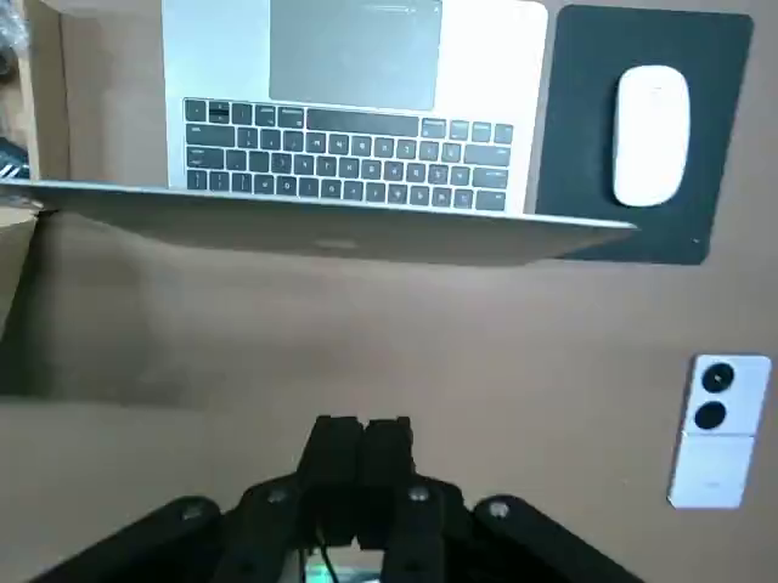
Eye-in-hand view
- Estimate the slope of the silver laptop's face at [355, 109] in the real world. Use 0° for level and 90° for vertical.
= 0°
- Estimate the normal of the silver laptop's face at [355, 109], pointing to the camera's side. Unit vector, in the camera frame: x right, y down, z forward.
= (0.02, 0.21, -0.98)
